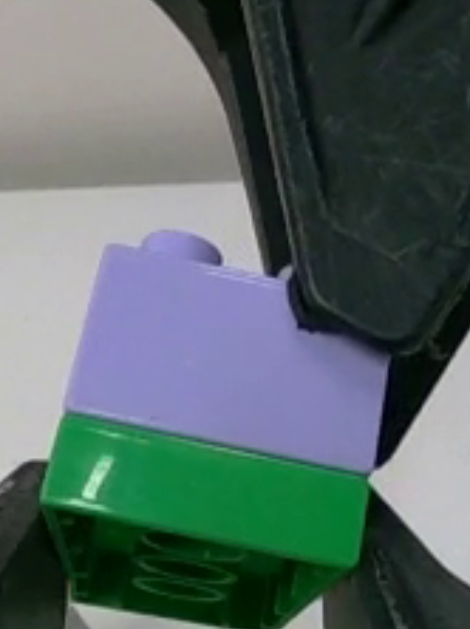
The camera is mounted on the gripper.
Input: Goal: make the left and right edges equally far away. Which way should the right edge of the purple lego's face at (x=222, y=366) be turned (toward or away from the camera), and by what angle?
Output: turn it 6 degrees toward the camera
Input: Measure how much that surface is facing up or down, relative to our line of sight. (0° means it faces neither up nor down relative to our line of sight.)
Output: 17 degrees up
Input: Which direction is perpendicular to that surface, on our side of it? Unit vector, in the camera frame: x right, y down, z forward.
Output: (0.11, -0.33, -0.94)
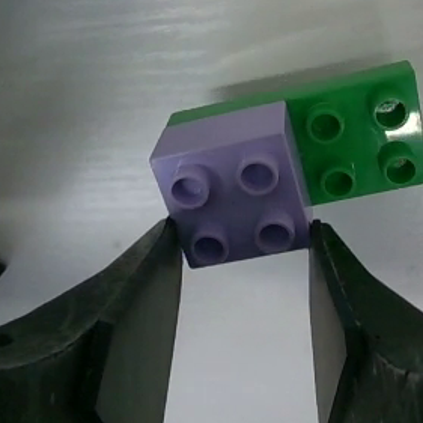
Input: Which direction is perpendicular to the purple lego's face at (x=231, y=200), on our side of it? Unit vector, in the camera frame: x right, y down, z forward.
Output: (-0.13, 0.47, -0.87)
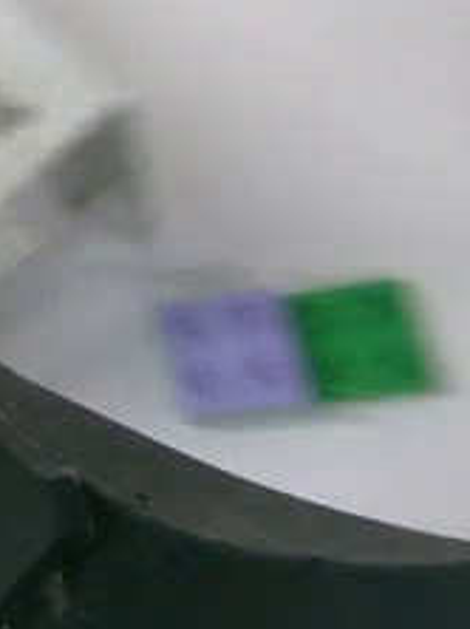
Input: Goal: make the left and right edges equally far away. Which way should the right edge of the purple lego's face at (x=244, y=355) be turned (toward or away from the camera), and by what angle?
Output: turn it 3 degrees toward the camera
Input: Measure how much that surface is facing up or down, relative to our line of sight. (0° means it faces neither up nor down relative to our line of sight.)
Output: 7 degrees up
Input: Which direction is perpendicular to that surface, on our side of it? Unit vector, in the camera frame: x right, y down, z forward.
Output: (0.04, -0.16, -0.99)
